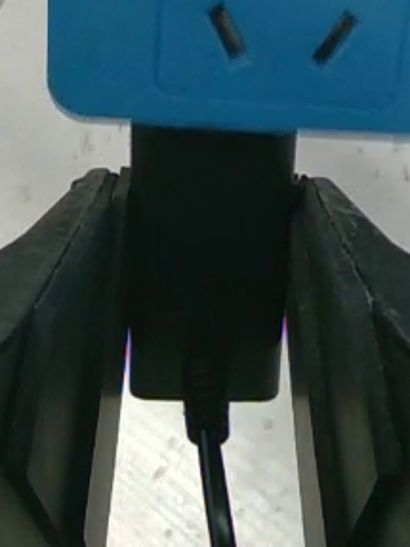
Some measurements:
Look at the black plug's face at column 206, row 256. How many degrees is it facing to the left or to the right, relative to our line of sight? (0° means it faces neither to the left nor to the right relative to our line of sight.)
0 degrees

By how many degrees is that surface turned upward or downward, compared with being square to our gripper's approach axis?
upward by 34 degrees

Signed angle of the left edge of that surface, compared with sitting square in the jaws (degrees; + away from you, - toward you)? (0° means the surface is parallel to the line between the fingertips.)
0

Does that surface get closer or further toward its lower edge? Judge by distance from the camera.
further

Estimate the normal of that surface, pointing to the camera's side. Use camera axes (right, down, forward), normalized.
[-0.01, 0.47, -0.88]

